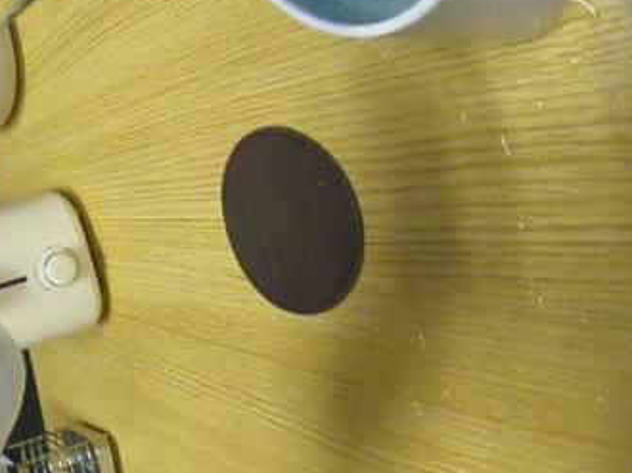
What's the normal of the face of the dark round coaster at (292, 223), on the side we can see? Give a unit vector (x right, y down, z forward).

x=-0.59, y=0.20, z=-0.78

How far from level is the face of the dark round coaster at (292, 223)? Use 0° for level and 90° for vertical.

2 deg

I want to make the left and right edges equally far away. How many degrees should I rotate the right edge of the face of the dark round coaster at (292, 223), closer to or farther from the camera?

turn it 39 deg farther from the camera

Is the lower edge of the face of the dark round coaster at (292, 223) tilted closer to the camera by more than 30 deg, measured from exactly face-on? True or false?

false

